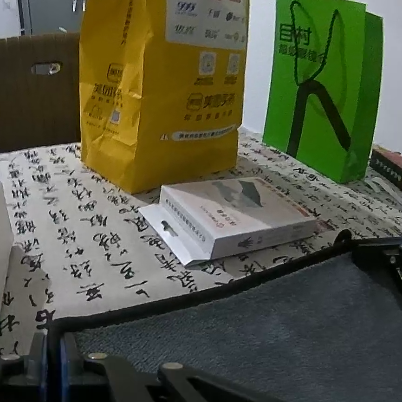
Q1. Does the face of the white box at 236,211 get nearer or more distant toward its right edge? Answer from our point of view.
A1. more distant

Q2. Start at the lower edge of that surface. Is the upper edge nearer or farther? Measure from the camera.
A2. farther

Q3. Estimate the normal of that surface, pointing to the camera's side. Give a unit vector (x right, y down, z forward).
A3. [0.16, -0.88, -0.45]

